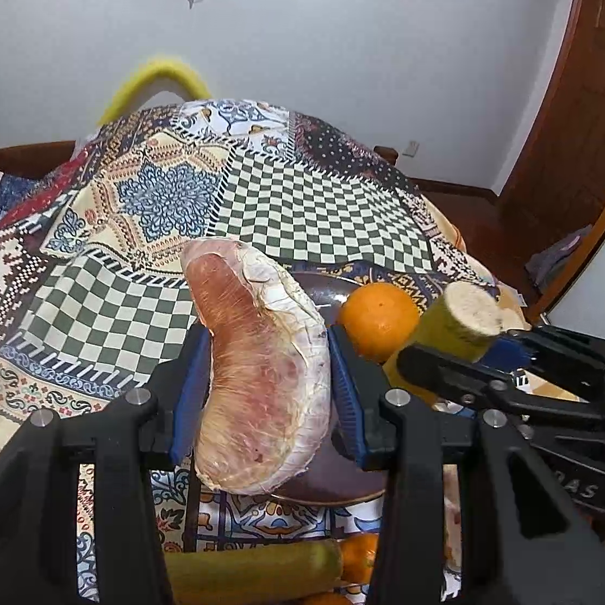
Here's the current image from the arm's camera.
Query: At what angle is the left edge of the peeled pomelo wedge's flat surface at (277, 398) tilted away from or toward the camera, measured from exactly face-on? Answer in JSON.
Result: {"direction": "away", "degrees": 17}
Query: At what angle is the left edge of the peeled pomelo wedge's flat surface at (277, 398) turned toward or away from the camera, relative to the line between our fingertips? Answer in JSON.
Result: {"direction": "away", "degrees": 19}
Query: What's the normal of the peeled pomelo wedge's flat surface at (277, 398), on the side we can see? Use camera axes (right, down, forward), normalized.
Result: [-0.23, -0.31, -0.92]
